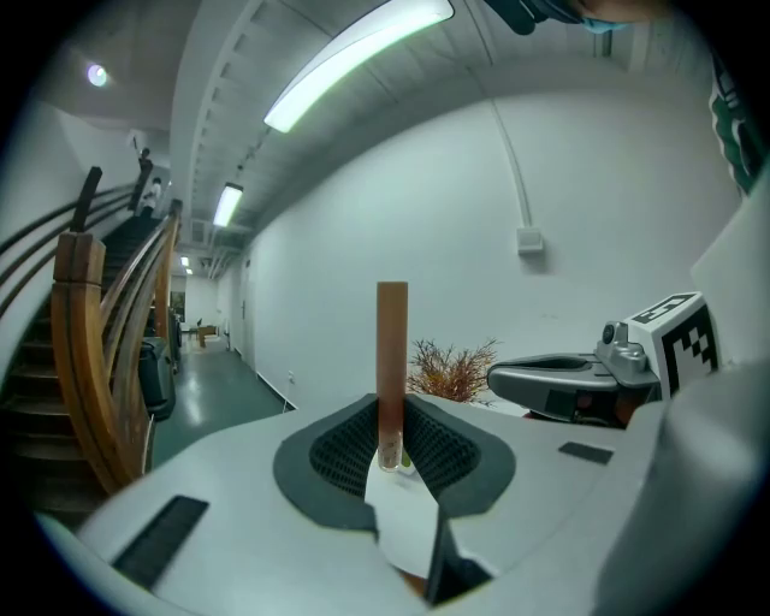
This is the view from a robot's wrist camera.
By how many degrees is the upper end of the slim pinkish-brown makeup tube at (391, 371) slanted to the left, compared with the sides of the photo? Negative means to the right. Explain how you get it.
Ends: upper (393, 281); lower (388, 471)
Result: -1
